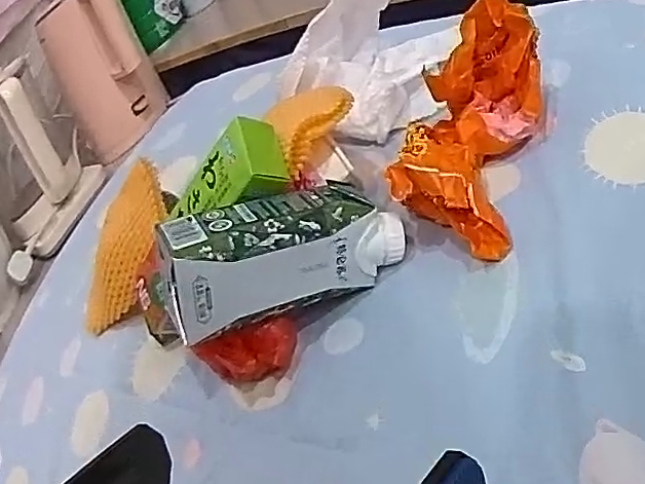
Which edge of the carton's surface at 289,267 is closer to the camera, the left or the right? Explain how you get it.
Normal (right, down, forward): [0.45, 0.37, -0.82]
Result: left
